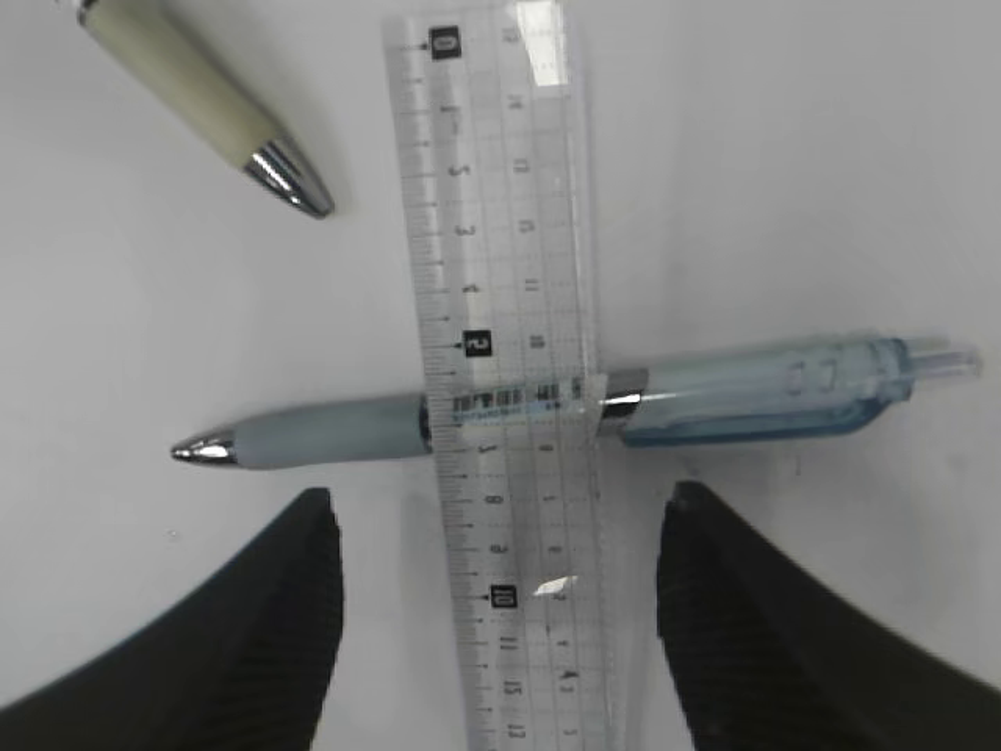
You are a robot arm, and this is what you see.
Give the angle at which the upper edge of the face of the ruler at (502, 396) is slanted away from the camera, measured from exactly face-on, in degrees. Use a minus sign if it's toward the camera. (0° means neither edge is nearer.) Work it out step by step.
Normal (right, down, forward): (-0.08, 0.27, -0.96)
Result: -17
